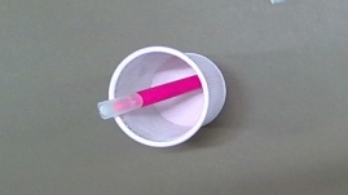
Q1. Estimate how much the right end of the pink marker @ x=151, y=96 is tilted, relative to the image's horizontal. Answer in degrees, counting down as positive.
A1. -18

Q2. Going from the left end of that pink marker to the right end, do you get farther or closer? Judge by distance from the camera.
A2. farther

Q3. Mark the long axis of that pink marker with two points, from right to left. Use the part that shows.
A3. x=200, y=80 and x=99, y=112

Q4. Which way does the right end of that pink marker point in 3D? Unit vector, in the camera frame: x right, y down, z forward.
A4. x=0.78, y=-0.27, z=0.57

